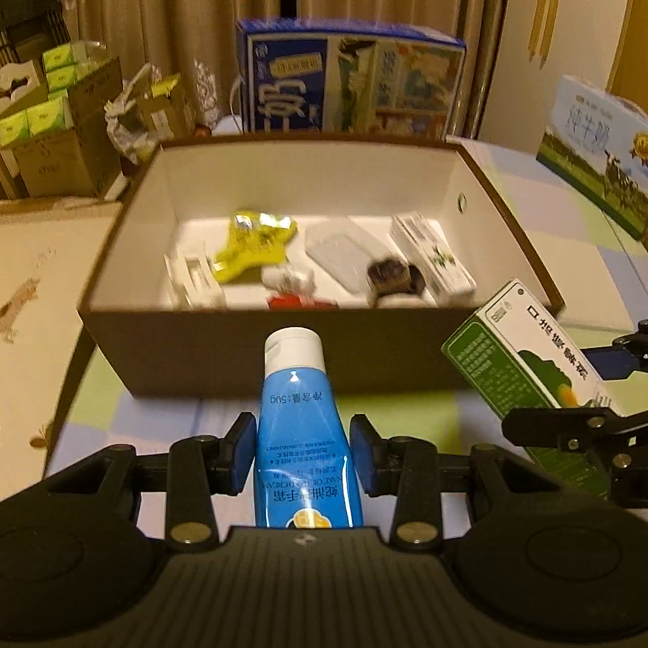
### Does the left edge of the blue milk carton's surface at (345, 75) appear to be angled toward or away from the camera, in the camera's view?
toward

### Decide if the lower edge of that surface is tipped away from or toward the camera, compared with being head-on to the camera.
away

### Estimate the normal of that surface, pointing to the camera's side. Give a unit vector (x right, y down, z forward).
x=0.26, y=0.78, z=-0.56

